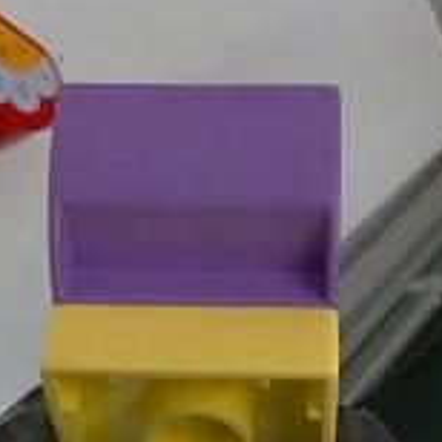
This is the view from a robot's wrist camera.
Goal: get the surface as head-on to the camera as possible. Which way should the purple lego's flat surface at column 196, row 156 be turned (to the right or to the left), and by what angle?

turn it 2 degrees right

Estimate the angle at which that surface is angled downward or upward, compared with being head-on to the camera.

18 degrees up

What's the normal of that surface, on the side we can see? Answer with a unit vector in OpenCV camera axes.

x=-0.02, y=-0.25, z=-0.97

